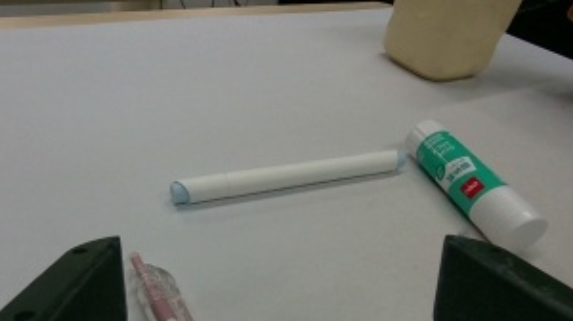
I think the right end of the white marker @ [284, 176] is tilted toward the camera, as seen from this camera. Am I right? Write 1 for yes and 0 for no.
0
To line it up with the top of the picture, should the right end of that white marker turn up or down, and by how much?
turn it 8° down
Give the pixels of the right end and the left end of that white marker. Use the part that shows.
[404, 159] and [170, 192]
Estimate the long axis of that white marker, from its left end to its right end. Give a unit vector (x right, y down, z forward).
(0.88, -0.10, 0.47)
